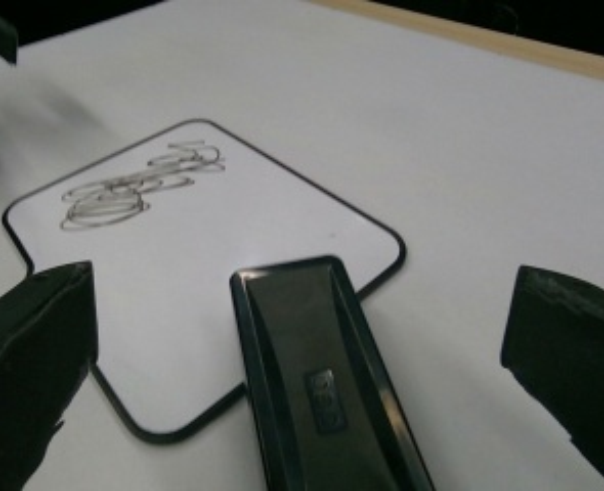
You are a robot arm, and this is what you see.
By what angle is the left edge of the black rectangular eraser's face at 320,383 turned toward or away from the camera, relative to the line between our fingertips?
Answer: 6 degrees away from the camera
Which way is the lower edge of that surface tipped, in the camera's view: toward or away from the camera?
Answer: Toward the camera
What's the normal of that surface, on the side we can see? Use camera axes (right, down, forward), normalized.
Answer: x=-0.01, y=-0.68, z=-0.73
